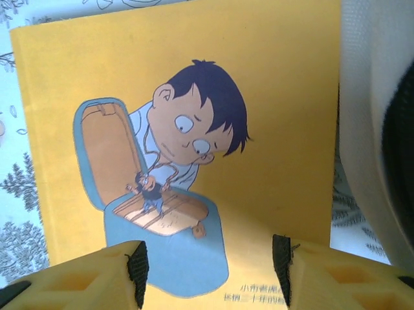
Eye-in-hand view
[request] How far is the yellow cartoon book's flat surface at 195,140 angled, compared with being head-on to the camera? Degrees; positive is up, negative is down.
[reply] -9
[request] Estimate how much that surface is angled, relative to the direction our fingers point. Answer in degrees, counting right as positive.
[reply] -15
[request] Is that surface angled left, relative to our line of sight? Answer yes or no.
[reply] Yes
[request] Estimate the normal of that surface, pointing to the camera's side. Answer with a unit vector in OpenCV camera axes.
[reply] [-0.25, 0.20, -0.95]
